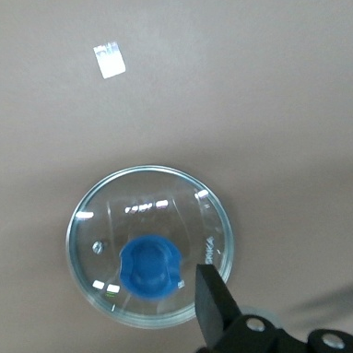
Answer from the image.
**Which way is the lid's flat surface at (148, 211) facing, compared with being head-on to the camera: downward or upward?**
Down.

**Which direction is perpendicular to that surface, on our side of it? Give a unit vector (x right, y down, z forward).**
x=0.11, y=0.19, z=-0.98

